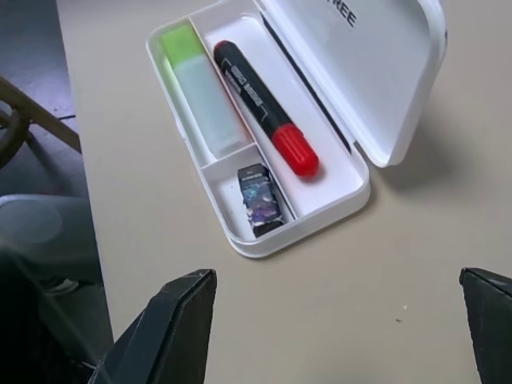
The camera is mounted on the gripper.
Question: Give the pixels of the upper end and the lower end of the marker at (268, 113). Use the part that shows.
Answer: (218, 43) and (314, 175)

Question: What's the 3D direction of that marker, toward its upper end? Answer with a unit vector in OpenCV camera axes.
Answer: [-0.45, -0.70, 0.55]

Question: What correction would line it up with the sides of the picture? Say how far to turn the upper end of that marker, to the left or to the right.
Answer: Turn it 36 deg to the right.

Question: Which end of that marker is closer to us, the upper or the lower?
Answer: The lower end.

